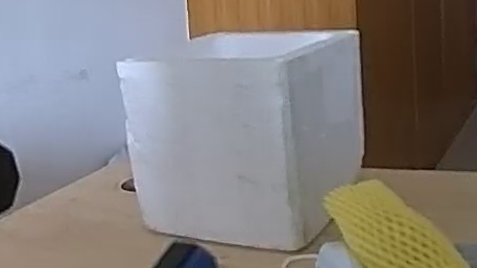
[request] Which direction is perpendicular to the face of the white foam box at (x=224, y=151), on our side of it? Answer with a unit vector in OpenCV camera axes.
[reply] [-0.50, 0.28, -0.82]
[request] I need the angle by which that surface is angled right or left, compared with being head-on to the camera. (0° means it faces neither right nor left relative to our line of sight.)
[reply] 33° left
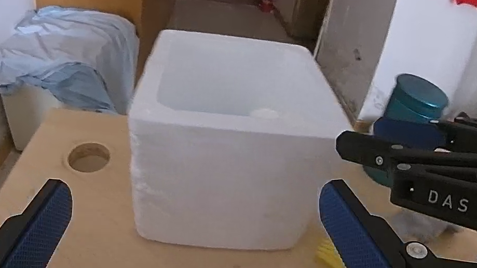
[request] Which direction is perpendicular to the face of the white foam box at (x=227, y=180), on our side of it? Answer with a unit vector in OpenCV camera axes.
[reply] [0.05, 0.62, -0.78]
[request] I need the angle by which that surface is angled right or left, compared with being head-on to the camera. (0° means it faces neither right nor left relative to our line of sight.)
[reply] 1° right
